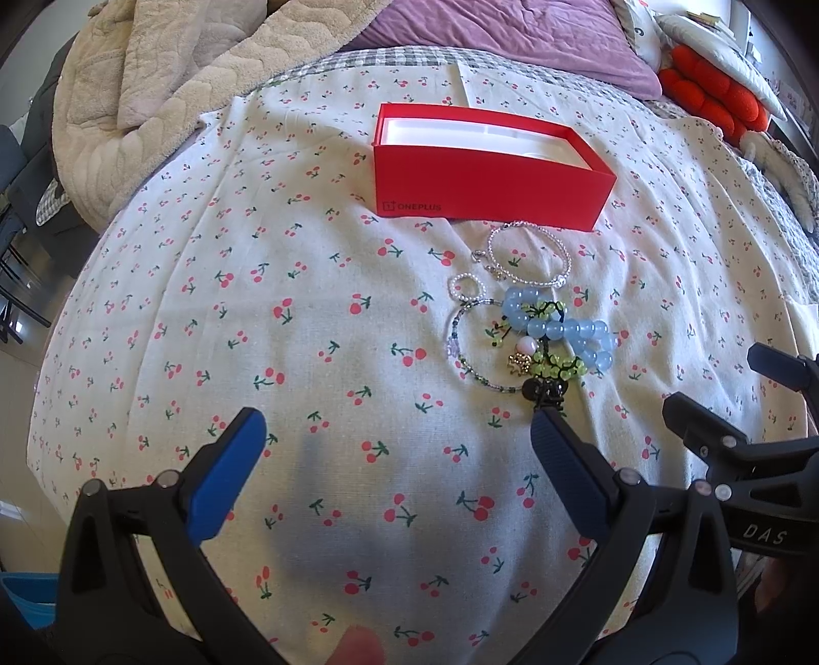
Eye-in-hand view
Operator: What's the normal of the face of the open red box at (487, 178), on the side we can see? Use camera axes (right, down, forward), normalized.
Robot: [0.01, 0.86, -0.52]
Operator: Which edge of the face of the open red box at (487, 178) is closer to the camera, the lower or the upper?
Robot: upper
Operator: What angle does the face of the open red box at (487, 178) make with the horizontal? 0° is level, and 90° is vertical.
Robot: 88 degrees
